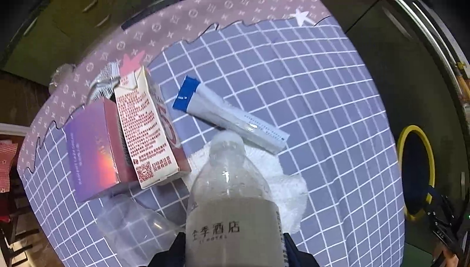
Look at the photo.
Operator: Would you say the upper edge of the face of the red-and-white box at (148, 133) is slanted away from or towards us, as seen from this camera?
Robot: Away
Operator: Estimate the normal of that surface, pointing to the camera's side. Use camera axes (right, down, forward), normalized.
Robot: (0.09, -0.22, -0.97)
